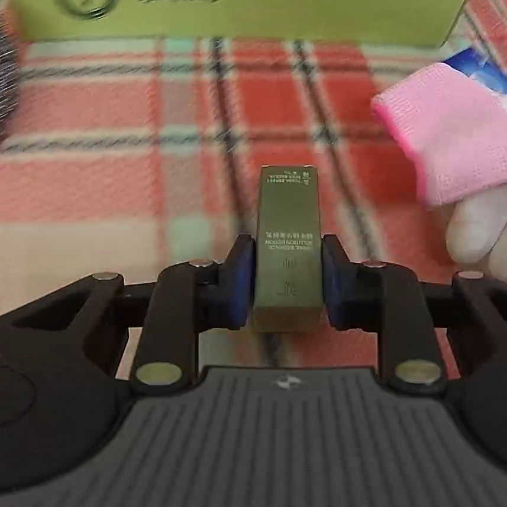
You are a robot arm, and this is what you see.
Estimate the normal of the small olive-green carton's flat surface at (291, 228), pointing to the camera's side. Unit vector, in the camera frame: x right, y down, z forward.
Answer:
(-0.07, -0.50, -0.87)
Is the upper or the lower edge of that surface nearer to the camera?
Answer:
the lower edge
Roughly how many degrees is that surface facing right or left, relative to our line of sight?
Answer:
0 degrees
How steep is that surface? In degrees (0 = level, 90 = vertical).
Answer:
12 degrees
